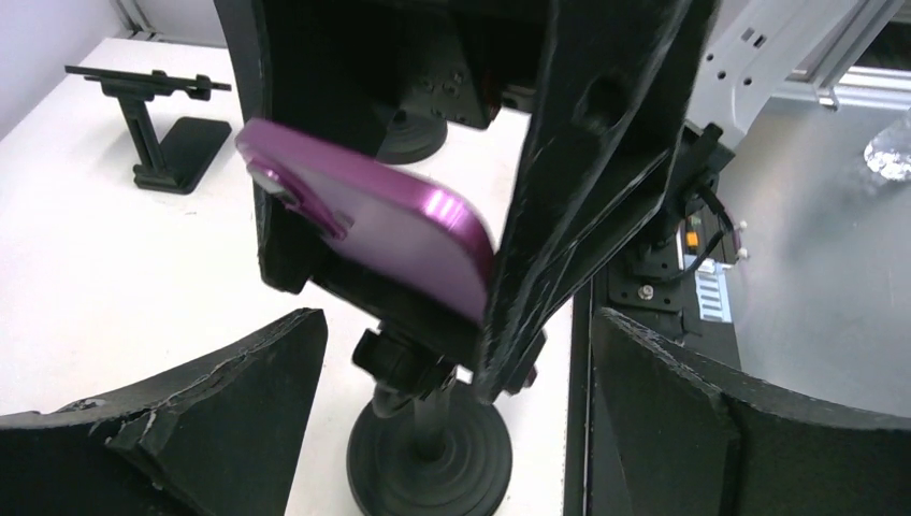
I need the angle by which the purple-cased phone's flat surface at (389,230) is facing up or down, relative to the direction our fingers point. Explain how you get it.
Normal (right, down, forward): (-0.49, 0.80, -0.36)
Fingers: (0.01, -0.76, 0.65)
Result: 16 deg down.
